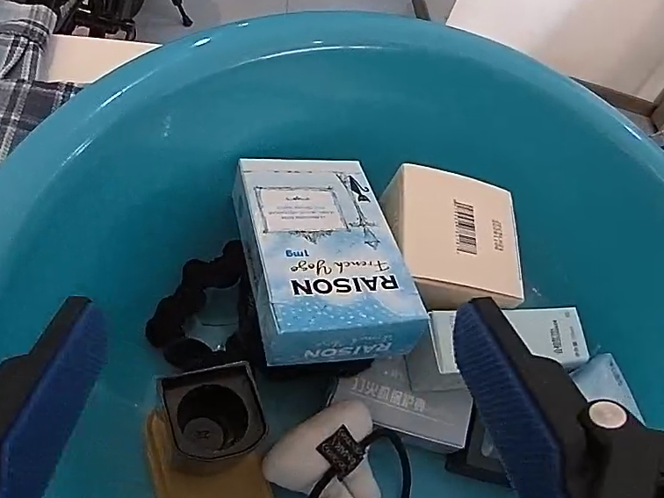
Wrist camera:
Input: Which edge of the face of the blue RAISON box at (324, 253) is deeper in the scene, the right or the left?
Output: right
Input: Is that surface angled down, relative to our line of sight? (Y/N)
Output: N
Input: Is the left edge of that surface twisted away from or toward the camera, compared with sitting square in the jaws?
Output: toward
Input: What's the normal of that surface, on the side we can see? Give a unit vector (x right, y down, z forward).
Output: (0.28, -0.65, -0.71)
